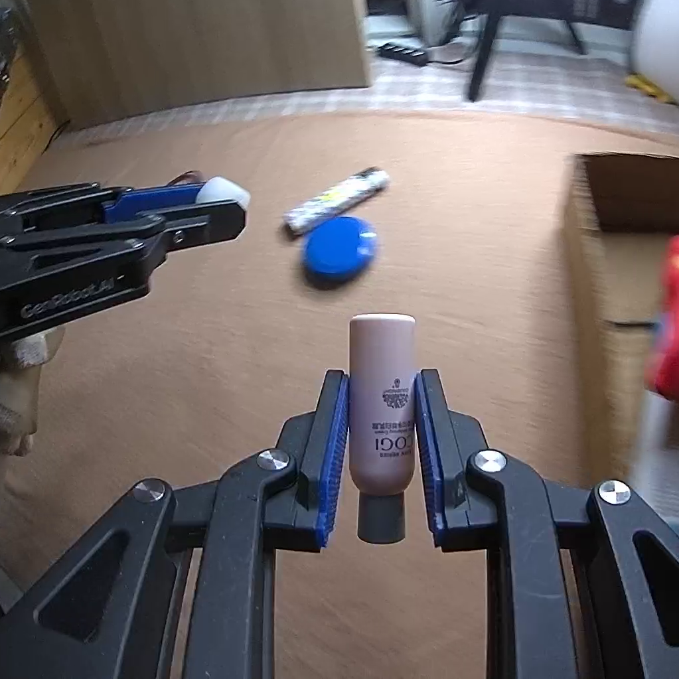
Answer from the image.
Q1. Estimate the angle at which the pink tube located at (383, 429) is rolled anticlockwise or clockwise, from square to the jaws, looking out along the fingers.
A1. 0 degrees

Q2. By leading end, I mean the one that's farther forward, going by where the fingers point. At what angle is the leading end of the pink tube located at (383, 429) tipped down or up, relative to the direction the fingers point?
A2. up by 63 degrees

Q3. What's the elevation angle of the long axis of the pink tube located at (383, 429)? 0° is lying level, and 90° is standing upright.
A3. 20 degrees

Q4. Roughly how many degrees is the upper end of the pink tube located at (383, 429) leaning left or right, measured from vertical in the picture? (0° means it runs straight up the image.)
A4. 0 degrees

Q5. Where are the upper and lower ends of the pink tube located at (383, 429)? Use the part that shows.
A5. (383, 313) and (383, 543)

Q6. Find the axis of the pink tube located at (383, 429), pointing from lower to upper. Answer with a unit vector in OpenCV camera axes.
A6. x=0.01, y=-1.00, z=0.06

